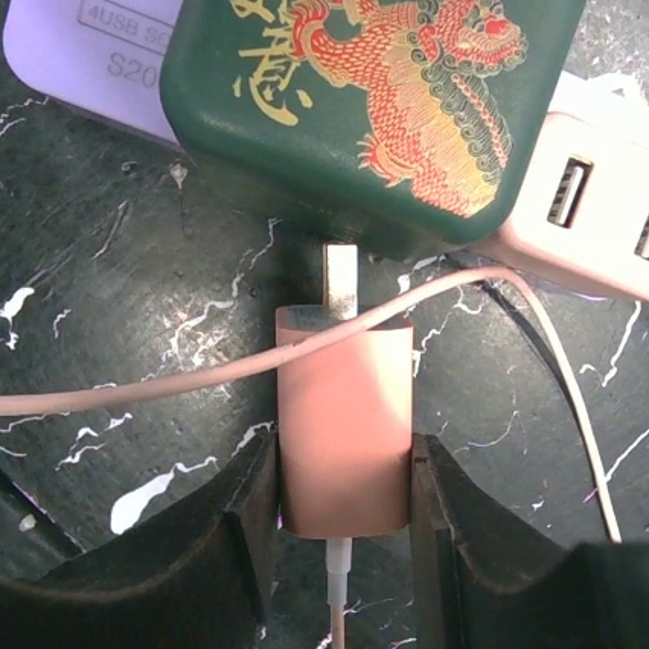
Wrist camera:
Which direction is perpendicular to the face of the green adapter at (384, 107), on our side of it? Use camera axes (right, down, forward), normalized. [0.06, 0.06, -1.00]
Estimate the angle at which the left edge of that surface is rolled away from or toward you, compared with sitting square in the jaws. toward by 7 degrees
